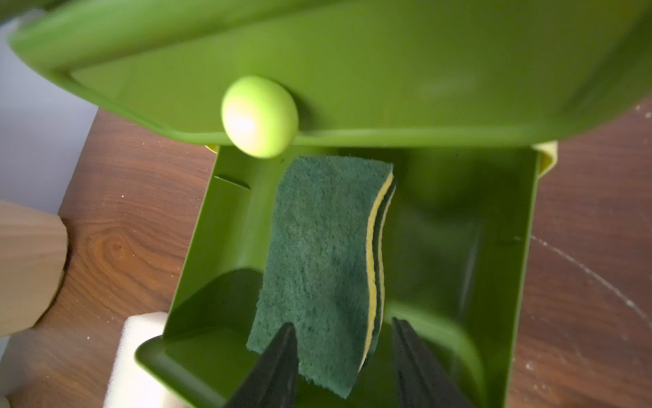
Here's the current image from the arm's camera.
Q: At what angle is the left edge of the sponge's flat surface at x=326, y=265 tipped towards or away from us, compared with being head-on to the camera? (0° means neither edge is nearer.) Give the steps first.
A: Normal (right, down, forward): (-0.37, -0.25, -0.89)
Result: away from us by 22°
